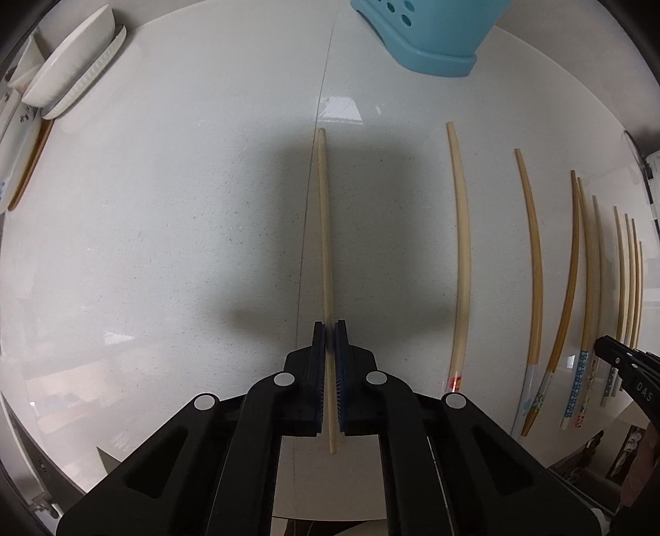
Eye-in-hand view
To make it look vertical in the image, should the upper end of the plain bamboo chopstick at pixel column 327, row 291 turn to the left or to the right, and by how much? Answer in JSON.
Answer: {"turn": "right", "degrees": 2}
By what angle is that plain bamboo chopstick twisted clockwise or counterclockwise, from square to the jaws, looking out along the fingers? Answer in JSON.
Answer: {"direction": "CCW", "degrees": 2}
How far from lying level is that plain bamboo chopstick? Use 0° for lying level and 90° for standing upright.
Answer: 1 degree
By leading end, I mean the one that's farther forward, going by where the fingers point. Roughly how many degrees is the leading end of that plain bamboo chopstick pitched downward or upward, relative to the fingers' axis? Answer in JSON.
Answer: {"direction": "up", "degrees": 70}
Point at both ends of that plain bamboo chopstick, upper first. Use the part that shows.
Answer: column 322, row 128 and column 333, row 453
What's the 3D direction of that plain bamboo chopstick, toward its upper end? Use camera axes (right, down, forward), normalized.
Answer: [-0.04, -0.99, 0.10]
